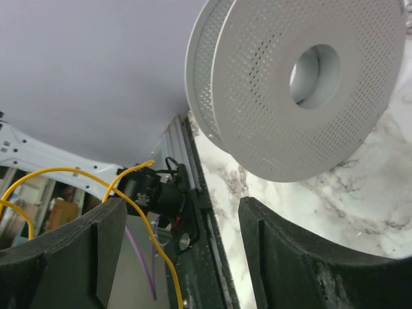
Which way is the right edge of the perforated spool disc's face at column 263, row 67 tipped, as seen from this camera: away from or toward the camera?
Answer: Away
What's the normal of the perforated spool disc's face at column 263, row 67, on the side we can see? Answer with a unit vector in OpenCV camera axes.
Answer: [0.37, 0.36, -0.86]
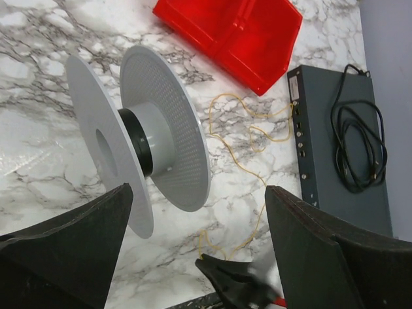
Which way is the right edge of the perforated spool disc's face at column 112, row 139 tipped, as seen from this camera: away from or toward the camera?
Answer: Toward
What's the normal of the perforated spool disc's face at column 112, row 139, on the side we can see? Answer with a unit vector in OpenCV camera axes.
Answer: [-0.80, 0.36, -0.49]
